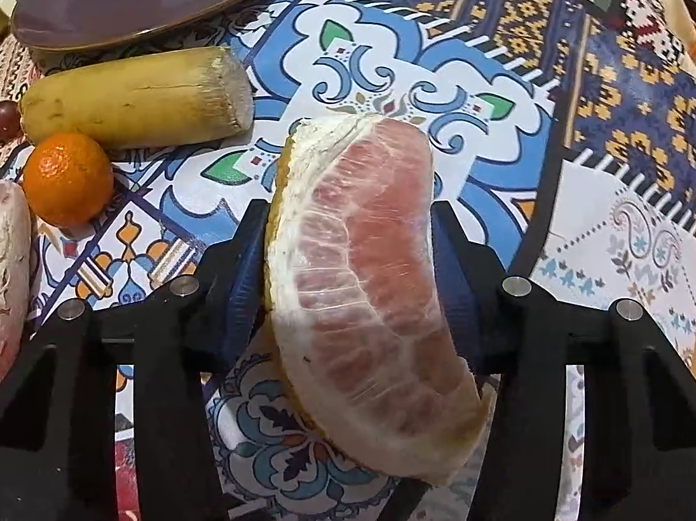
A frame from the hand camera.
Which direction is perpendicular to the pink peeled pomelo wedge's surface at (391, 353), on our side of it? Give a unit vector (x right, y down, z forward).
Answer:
[0.17, -0.20, -0.96]
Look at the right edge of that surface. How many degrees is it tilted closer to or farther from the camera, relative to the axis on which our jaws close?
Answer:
Farther from the camera by 9 deg
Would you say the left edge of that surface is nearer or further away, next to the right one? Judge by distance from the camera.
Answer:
Nearer
